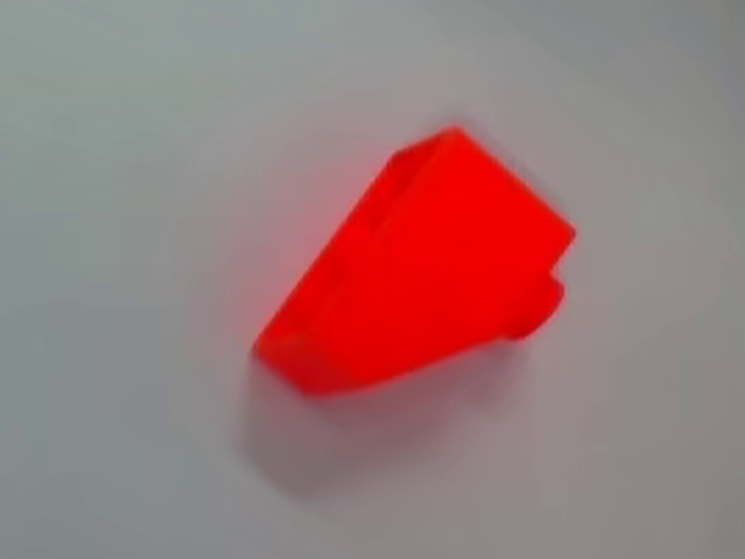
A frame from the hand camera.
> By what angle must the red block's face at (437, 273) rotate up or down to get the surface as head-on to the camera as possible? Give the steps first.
Normal (right, down, forward): x=0.39, y=-0.10, z=-0.92
Result: turn it 7° down
